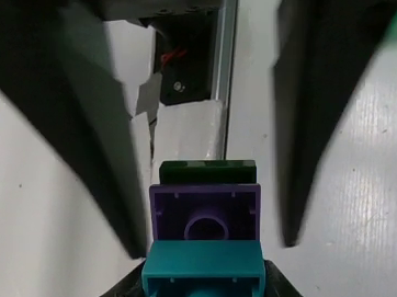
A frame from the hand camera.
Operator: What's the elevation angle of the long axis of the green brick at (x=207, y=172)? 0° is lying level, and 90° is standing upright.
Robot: 34°.
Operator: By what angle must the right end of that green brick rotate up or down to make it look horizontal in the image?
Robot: Turn it down by 2°.
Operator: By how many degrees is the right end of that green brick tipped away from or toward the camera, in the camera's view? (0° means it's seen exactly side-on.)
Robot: Toward by 1°.
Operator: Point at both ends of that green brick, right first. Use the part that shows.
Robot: (x=256, y=170) and (x=159, y=174)
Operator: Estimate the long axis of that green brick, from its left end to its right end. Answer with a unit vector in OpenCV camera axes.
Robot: [1.00, -0.04, -0.04]
